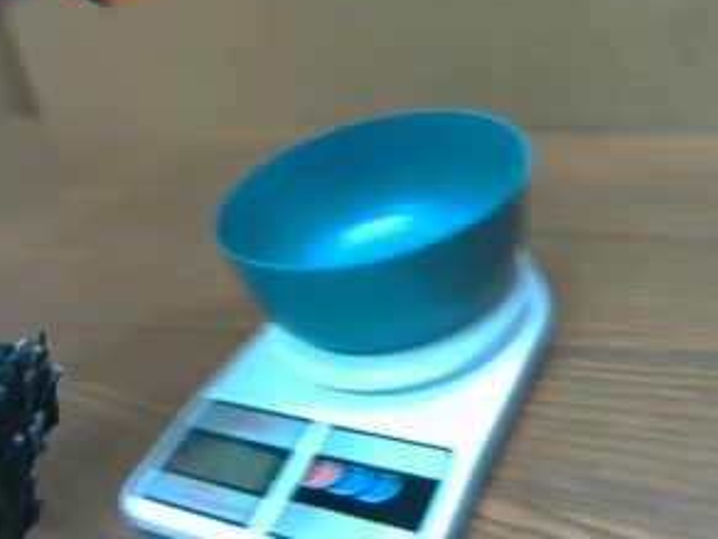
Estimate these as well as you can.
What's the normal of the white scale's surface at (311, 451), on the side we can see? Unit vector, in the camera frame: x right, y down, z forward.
(-0.29, -0.77, -0.57)
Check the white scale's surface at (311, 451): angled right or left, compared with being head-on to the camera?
left
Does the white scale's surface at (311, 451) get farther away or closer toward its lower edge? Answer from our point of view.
closer
